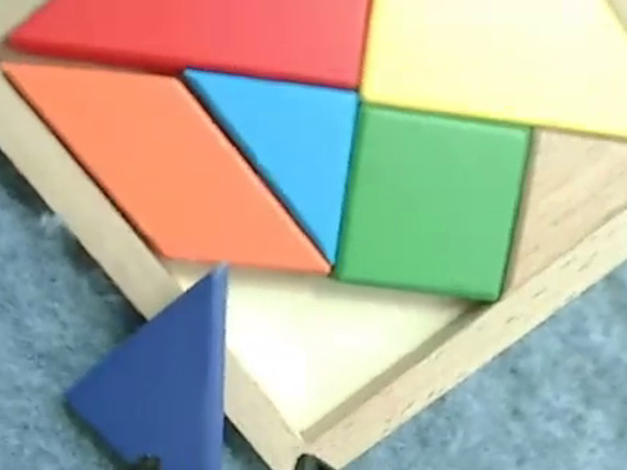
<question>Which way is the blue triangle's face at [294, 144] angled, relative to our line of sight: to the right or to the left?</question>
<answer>Right</answer>
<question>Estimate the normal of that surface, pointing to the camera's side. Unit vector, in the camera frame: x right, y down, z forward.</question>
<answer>(0.19, 0.03, -0.98)</answer>
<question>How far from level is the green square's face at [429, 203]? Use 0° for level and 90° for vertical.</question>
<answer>1 deg</answer>
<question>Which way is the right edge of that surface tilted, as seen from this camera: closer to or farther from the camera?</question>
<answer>Farther</answer>
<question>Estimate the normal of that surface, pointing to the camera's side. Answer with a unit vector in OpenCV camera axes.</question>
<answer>(0.19, 0.03, -0.98)</answer>
